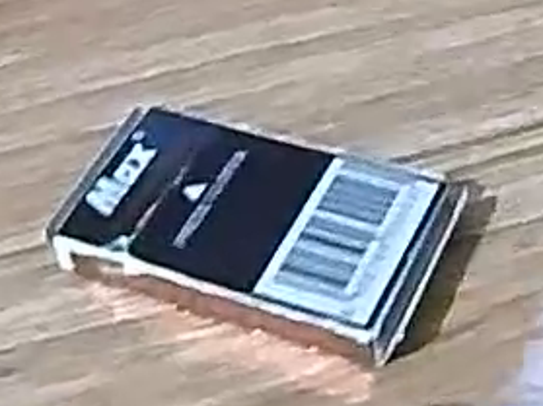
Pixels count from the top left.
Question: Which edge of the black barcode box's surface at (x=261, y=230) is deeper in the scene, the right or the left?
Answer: Left

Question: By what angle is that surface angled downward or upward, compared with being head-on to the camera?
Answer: 41° up

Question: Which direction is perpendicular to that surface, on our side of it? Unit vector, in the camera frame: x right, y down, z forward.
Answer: [-0.14, -0.67, -0.73]

